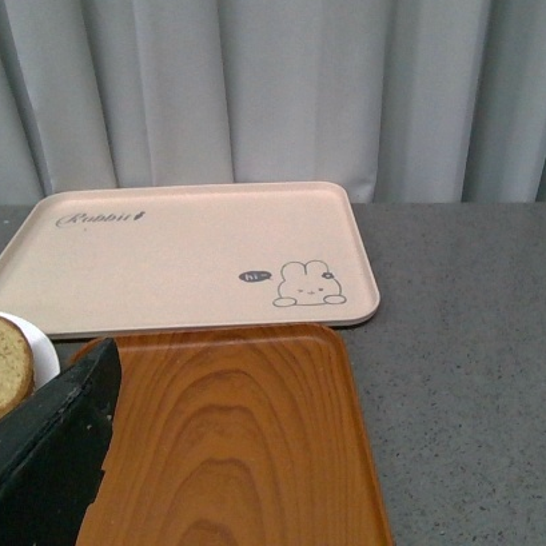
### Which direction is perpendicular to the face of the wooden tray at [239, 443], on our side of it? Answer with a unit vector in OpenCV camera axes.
x=-0.04, y=-0.81, z=-0.59

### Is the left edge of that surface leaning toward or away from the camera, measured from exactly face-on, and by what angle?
away by 6°

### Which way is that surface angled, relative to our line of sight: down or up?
up

